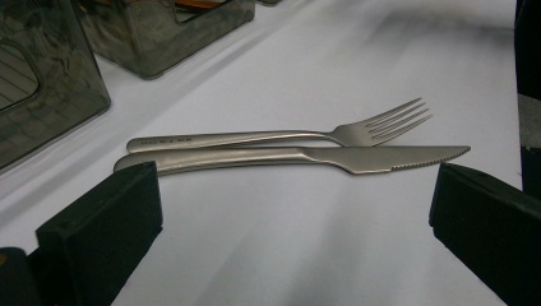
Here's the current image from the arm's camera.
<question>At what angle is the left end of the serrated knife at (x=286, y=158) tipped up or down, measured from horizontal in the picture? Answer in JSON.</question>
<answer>{"direction": "none", "degrees": 0}</answer>
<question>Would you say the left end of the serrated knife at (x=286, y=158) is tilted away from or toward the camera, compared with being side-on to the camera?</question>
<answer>Toward</answer>
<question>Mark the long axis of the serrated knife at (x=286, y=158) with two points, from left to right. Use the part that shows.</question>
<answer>(x=115, y=159) and (x=470, y=157)</answer>
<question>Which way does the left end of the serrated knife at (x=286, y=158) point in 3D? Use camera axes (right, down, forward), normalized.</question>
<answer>x=-0.99, y=0.00, z=-0.13</answer>
